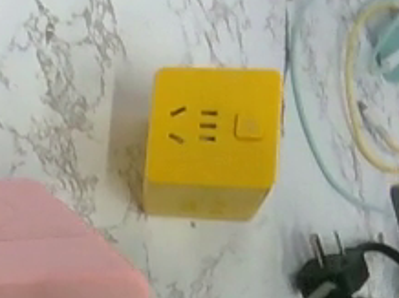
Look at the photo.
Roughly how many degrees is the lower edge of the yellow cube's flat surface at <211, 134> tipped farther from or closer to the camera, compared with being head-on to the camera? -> Closer to the camera by 21 deg
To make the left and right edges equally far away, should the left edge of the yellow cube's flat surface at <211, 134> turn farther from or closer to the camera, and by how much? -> Turn it farther from the camera by 4 deg
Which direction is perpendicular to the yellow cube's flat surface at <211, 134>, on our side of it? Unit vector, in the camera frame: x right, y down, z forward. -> (0.05, -0.35, -0.94)
